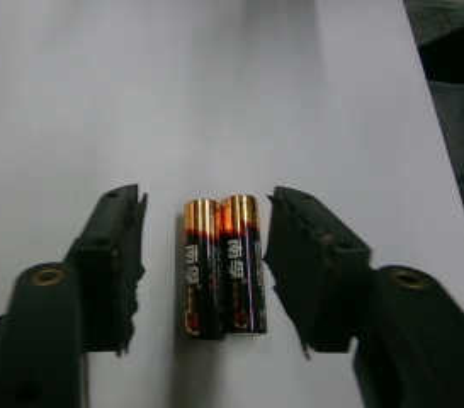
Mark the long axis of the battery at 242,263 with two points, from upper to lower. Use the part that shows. 236,196 and 247,334
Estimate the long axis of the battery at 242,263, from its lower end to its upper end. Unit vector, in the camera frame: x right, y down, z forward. (-0.07, -0.94, 0.32)
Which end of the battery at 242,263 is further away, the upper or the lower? Upper.
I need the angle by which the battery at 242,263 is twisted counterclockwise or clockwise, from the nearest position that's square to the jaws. Counterclockwise by 1°.
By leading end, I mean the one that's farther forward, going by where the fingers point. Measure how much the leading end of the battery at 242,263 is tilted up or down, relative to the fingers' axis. Up by 53°.
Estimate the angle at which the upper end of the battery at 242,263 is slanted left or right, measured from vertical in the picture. Left by 5°.
